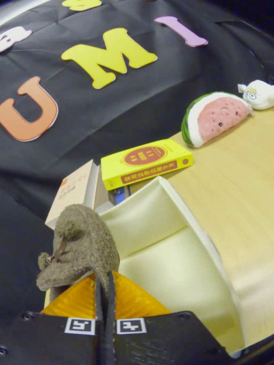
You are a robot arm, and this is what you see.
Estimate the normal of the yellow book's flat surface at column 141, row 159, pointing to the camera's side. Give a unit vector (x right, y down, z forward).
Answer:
x=-0.20, y=-0.78, z=-0.59
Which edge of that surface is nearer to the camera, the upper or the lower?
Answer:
Lower
